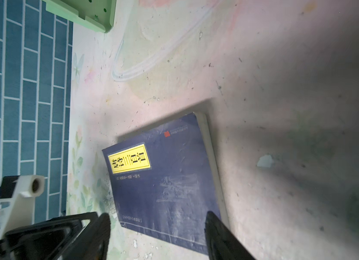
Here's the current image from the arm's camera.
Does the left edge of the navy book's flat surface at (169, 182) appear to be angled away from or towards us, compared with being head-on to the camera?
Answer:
away from us
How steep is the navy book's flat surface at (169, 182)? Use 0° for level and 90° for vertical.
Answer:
7 degrees
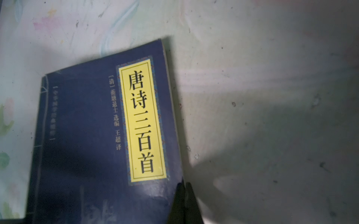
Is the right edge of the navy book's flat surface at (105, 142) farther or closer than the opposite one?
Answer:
closer
